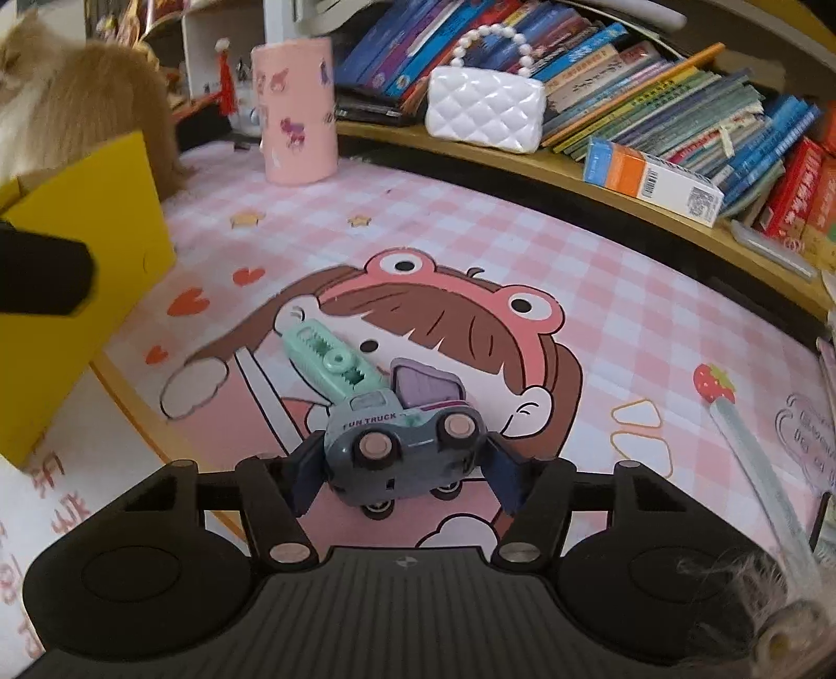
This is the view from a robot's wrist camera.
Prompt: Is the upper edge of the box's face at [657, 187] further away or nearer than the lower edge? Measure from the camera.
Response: nearer

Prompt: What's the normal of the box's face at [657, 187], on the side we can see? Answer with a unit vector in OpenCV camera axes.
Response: [-0.38, 0.54, -0.75]

